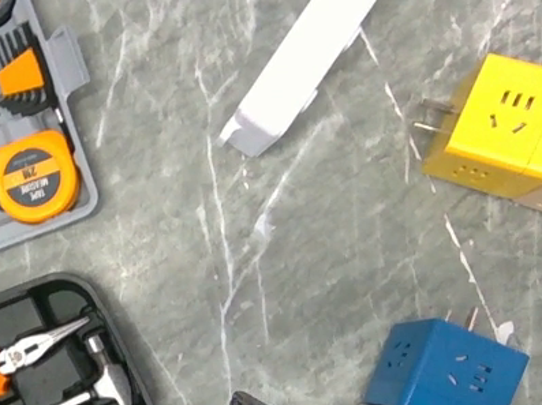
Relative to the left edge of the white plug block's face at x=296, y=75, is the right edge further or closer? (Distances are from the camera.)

further

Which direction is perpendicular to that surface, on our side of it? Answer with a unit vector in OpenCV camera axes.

x=0.21, y=-0.07, z=-0.98

